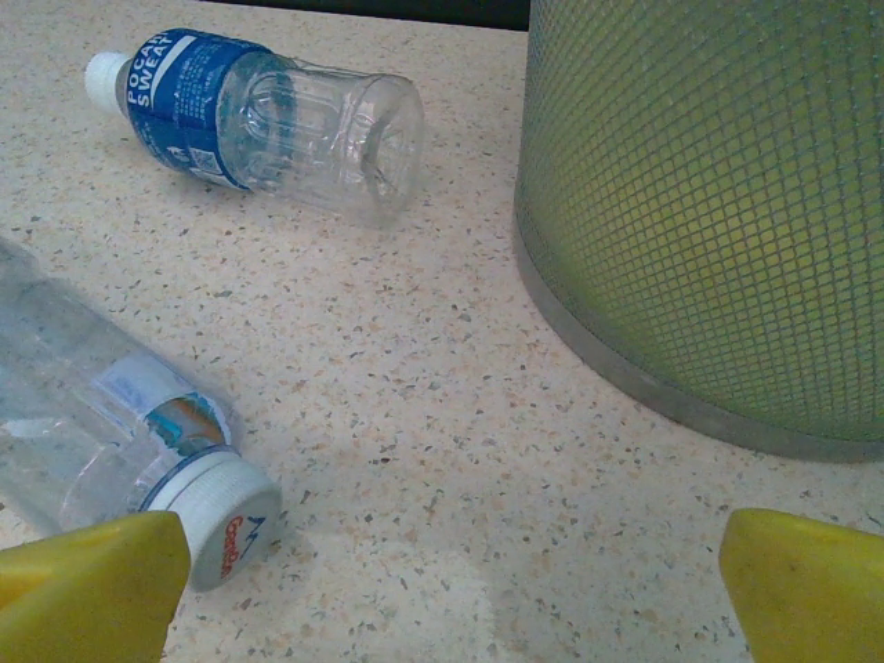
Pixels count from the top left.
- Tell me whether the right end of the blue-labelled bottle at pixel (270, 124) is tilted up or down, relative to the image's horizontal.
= Down
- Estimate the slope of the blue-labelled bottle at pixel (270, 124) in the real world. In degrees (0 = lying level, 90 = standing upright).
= 11°
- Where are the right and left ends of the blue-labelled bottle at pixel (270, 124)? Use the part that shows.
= (419, 167) and (87, 71)
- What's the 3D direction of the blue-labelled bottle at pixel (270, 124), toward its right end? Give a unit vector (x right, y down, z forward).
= x=0.96, y=0.26, z=0.06
